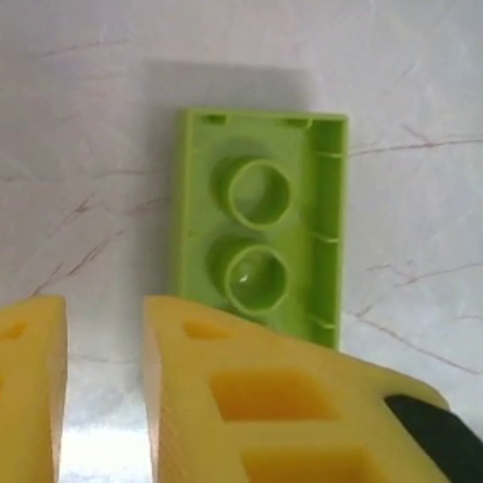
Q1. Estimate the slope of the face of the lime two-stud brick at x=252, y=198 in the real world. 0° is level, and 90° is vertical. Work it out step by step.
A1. Normal (right, down, forward): [0.38, 0.17, -0.91]
Up: [0.34, 0.20, -0.92]
Result: 3°

